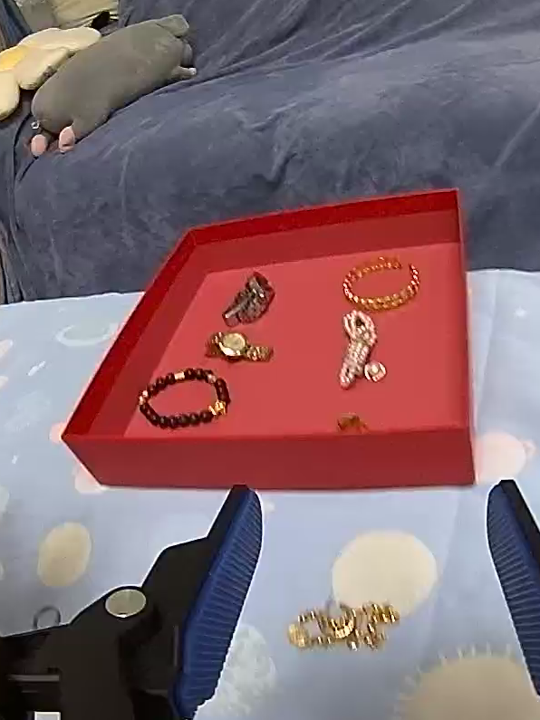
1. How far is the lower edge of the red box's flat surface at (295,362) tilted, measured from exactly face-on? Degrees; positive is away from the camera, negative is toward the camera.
-48
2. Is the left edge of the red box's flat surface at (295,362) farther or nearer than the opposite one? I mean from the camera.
Farther.
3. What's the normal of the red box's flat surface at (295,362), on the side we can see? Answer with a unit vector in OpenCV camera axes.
[-0.31, -0.71, -0.63]
